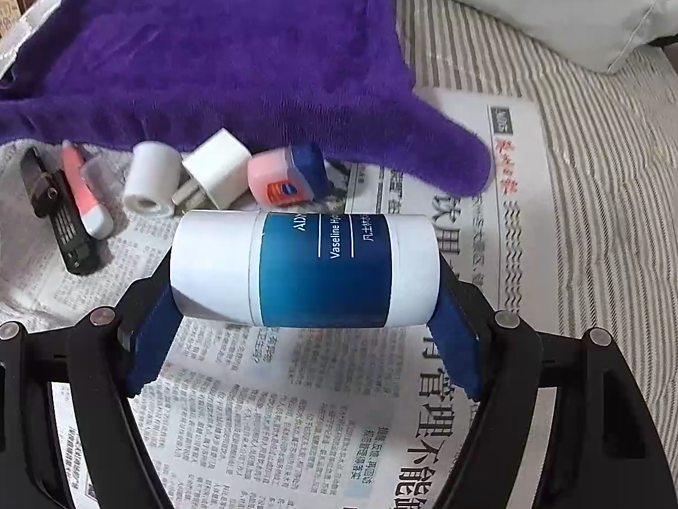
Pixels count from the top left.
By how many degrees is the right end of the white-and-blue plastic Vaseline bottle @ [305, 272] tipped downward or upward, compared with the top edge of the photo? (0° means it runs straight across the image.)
0°
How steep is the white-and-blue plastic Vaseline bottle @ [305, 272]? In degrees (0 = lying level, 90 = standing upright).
4°
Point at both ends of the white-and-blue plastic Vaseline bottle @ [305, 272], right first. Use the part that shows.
[440, 267] and [170, 266]
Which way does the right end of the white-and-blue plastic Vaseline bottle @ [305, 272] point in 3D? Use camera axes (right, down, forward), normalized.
(0.99, -0.01, 0.11)
